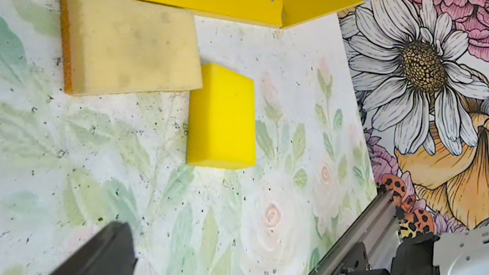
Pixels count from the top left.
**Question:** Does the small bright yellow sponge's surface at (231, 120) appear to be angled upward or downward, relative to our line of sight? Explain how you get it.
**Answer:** Normal (right, down, forward): x=0.78, y=-0.15, z=-0.61
Result: up

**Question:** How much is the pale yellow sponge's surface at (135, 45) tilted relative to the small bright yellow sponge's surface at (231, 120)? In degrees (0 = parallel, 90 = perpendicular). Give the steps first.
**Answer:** Normal (right, down, forward): x=0.80, y=-0.14, z=-0.58
Other normal: x=0.78, y=-0.15, z=-0.61
Result: 2°

